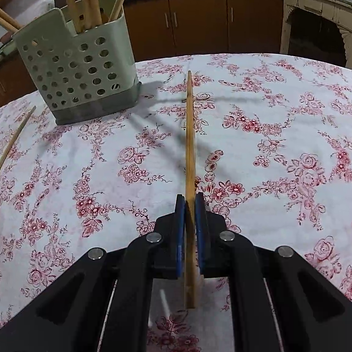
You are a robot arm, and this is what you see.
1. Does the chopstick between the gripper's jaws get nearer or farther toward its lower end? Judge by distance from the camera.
nearer
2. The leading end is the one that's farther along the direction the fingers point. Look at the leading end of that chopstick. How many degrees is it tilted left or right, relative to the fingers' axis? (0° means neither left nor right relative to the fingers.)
0 degrees
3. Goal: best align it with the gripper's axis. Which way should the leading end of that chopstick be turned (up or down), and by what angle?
turn it 36 degrees down
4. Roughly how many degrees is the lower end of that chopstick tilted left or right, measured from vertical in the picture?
0 degrees
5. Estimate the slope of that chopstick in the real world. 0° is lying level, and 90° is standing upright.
1 degree
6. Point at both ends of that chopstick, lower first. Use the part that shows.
190,308 and 189,70
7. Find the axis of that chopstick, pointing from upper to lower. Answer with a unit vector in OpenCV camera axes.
[-0.04, 0.85, -0.53]
